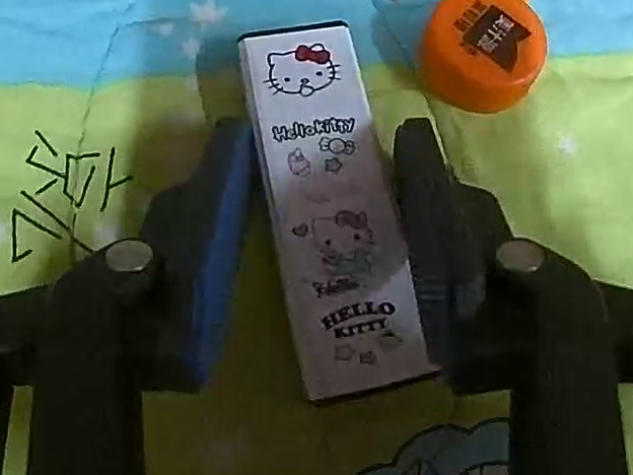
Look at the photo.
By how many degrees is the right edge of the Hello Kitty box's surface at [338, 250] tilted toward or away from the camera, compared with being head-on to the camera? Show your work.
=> Normal (right, down, forward): [0.06, -0.18, -0.98]
Result: away from the camera by 5°
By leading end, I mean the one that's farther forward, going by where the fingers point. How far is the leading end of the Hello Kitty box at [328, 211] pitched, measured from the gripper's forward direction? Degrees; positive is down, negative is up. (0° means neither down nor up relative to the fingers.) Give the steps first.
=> Ends: upper [289, 25]; lower [368, 393]
Axis, lower to upper (right, down, forward): [-0.19, -0.97, 0.18]
Fingers: [0.00, -0.64, 0.77]
Result: -40
